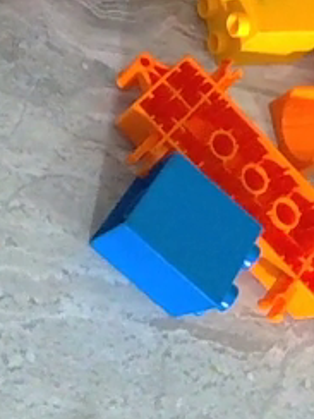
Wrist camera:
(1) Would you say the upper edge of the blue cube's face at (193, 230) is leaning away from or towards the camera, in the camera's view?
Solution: away
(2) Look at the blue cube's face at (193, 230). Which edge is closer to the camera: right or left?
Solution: left
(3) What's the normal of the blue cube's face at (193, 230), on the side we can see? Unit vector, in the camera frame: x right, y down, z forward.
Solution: x=0.41, y=-0.22, z=-0.88
